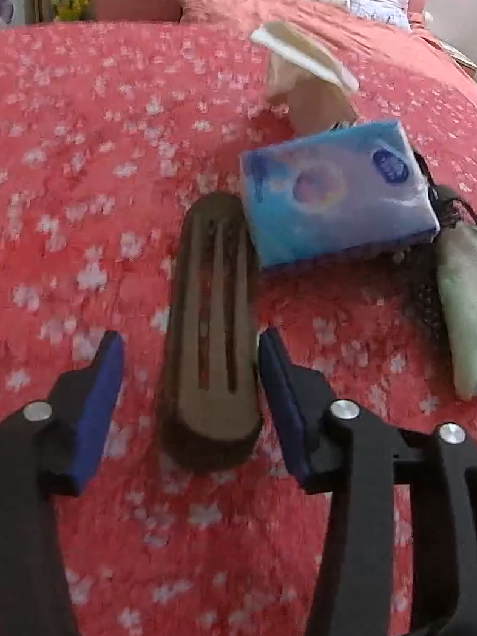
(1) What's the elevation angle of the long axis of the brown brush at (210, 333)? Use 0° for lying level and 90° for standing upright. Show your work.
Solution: Ends: upper (217, 192); lower (201, 473)
Axis, lower to upper (right, down, forward): [0.00, -0.82, 0.58]
Up: [0.20, -0.47, -0.86]
Result: 6 deg
